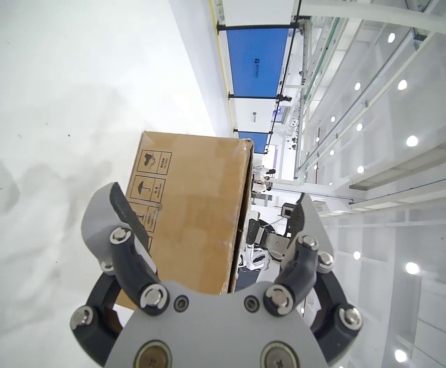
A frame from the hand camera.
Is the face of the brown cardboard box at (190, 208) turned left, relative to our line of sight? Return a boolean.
true

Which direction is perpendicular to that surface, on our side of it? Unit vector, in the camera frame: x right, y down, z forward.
x=-0.13, y=-0.22, z=-0.97

